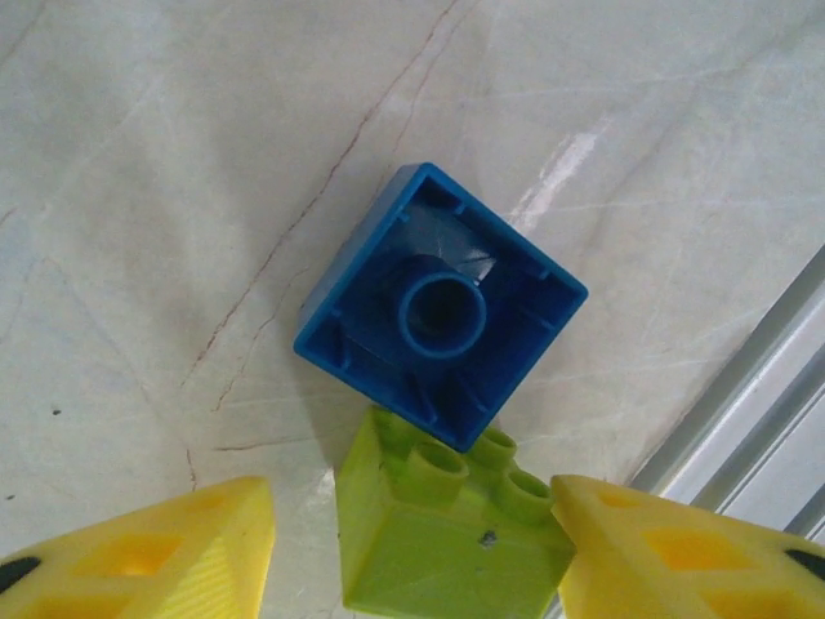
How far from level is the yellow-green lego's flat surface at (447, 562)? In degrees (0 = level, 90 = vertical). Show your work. Normal (right, down, forward): (0.18, 0.21, -0.96)
Up: (0.18, 0.25, -0.95)
Result: 2°.
